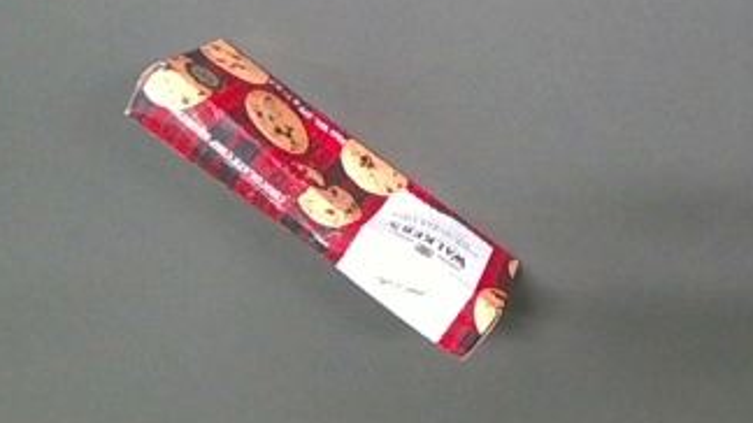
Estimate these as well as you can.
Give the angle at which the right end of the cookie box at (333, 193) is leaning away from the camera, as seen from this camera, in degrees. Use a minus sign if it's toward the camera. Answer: -6
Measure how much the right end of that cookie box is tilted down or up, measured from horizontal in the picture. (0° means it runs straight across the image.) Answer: down by 39°
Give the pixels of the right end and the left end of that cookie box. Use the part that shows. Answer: (495, 323) and (160, 54)
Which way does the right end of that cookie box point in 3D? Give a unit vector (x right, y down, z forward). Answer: x=0.77, y=0.63, z=-0.05
